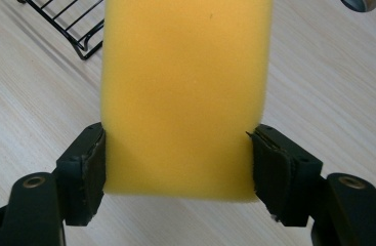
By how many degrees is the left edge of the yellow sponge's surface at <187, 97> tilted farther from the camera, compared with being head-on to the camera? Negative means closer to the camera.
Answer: -5
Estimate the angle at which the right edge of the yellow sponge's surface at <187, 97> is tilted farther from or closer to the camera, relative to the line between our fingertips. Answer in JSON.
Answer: {"direction": "closer", "degrees": 3}
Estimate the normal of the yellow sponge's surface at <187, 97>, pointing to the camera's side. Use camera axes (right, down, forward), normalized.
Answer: [0.09, 0.09, -0.99]
